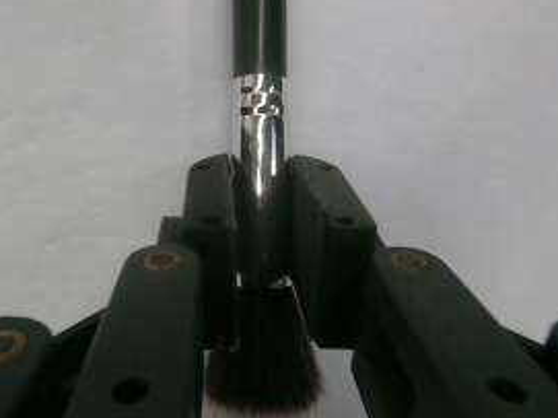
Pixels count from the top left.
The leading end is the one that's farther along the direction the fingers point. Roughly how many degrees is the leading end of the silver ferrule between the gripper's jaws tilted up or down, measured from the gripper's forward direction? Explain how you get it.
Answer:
Ends: upper <254, 74>; lower <269, 285>
Axis, lower to upper (right, down, forward): x=-0.07, y=-1.00, z=0.01
Fingers: x=-0.09, y=-0.24, z=0.97
Result: Up by 75 degrees.
